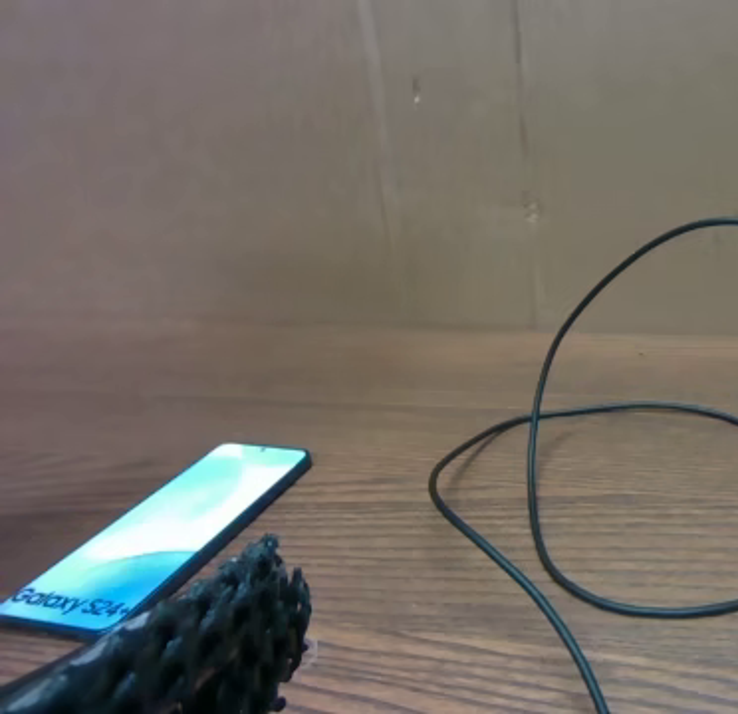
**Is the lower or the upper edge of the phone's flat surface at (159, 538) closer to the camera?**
lower

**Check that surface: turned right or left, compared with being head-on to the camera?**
left

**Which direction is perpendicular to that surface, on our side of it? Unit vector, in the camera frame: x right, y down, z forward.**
x=-0.19, y=-0.90, z=-0.40

